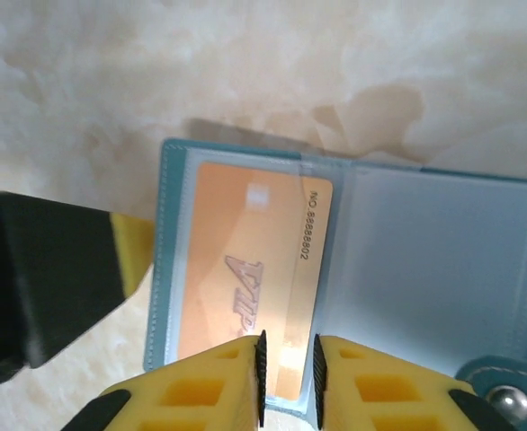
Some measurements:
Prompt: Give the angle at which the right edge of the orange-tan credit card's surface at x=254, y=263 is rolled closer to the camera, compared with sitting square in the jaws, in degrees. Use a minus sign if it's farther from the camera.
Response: 19

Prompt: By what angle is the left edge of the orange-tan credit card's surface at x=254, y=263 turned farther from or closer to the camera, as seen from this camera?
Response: Farther from the camera by 25 degrees.

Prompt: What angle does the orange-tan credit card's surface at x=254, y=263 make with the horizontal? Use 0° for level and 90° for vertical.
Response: 6 degrees.

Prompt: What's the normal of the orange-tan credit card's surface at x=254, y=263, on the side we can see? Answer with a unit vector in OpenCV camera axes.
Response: (-0.39, 0.06, -0.92)

